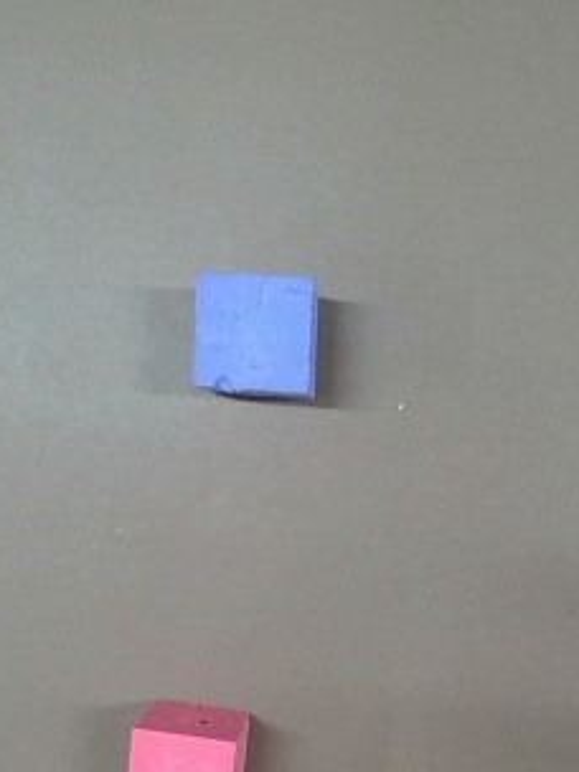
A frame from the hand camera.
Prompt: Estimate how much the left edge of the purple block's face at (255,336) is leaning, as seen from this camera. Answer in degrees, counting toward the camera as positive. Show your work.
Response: Normal (right, down, forward): (-0.06, -0.04, -1.00)
Result: -5

